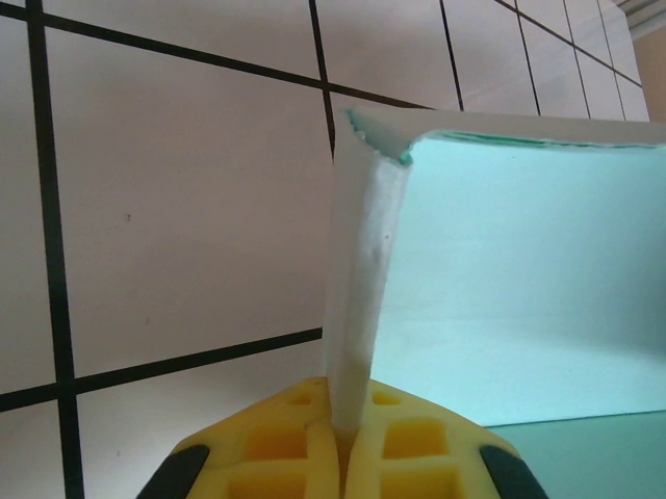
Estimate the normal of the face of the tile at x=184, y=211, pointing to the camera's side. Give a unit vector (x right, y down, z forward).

(0.60, -0.17, -0.78)

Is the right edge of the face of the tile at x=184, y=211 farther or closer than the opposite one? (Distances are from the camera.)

farther

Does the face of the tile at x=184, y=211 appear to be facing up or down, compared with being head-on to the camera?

up

